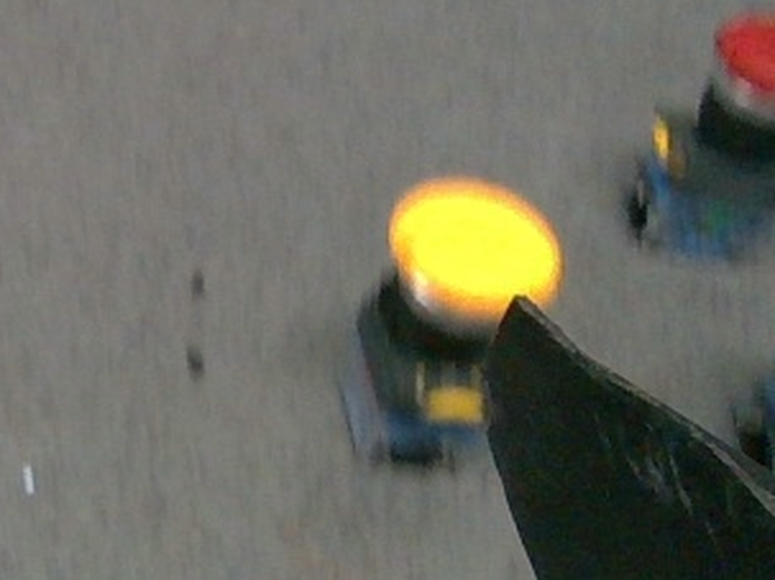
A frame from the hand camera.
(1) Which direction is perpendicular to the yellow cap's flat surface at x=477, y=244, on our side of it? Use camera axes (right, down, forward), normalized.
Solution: (0.22, -0.63, -0.74)
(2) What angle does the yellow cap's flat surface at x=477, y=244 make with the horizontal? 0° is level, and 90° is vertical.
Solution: 5°
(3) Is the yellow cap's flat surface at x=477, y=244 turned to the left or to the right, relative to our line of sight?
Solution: to the right
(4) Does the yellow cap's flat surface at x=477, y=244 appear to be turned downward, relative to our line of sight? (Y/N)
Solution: N
